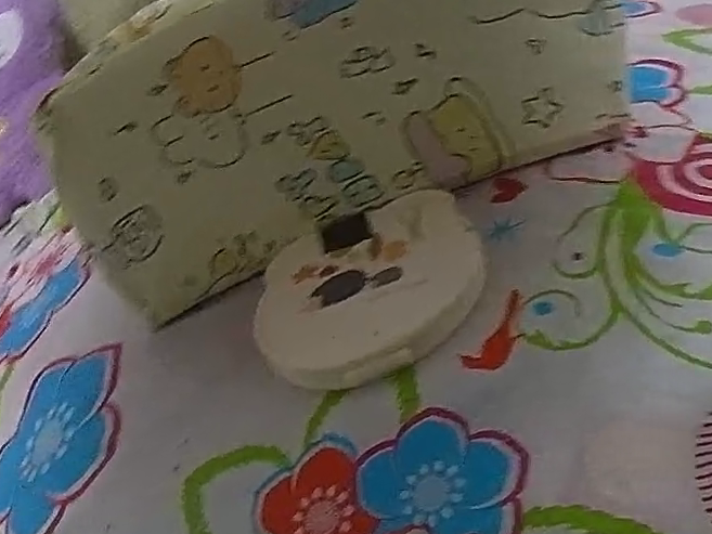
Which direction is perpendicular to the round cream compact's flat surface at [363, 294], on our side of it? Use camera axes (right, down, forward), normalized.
x=-0.36, y=-0.76, z=-0.54
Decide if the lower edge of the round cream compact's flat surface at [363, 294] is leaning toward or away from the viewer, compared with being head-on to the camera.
Toward the viewer
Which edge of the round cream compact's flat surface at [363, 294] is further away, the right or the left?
The left edge
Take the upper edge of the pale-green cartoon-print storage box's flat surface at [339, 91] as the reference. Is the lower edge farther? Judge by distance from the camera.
Yes
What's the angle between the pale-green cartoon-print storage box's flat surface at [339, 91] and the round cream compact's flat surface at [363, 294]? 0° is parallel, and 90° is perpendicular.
88 deg
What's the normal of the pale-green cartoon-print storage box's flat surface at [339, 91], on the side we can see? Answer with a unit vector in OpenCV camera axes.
x=0.16, y=0.55, z=-0.82
